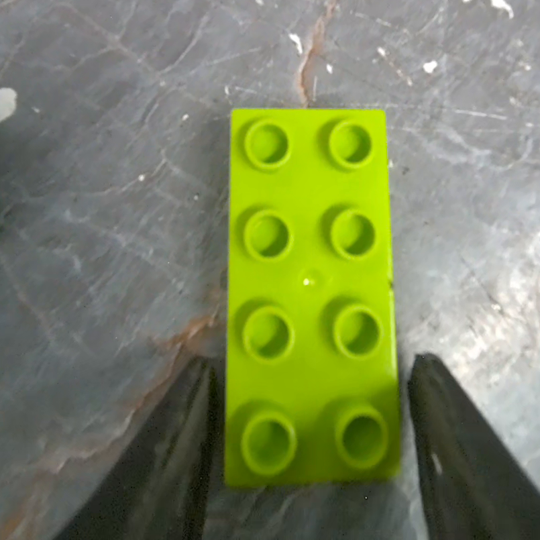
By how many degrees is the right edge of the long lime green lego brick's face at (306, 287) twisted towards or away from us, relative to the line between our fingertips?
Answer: 4° away
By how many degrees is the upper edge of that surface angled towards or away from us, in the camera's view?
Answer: 4° towards
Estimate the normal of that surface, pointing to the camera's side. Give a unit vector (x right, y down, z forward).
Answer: x=-0.03, y=0.03, z=-1.00
